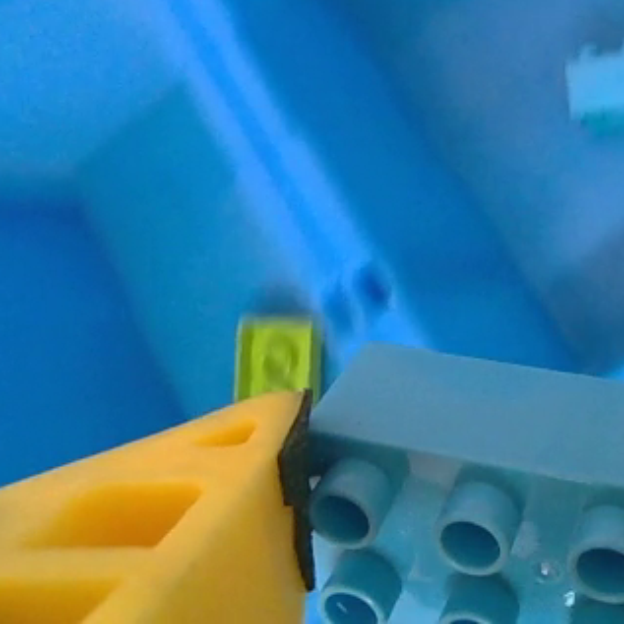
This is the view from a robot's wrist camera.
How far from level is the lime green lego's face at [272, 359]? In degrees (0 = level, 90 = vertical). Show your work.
Normal (right, down, forward): x=-0.49, y=0.08, z=-0.87
Up: x=-0.50, y=0.05, z=-0.86
Result: 2°

